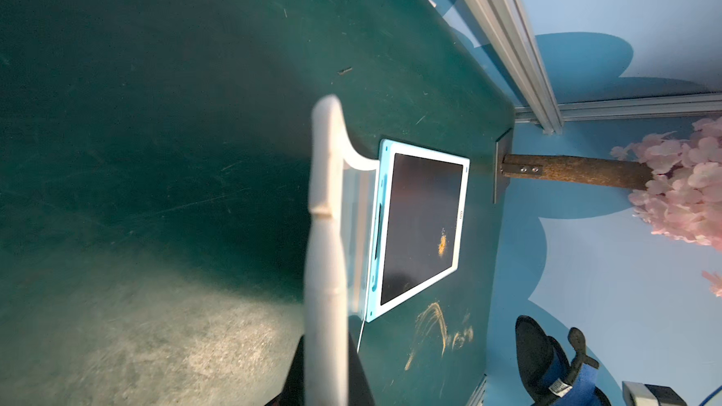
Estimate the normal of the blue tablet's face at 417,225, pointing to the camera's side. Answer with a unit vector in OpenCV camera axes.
(0.79, 0.18, -0.59)
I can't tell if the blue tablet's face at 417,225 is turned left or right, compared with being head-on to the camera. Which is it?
Right
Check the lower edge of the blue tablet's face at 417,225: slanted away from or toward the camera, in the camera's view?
Away from the camera
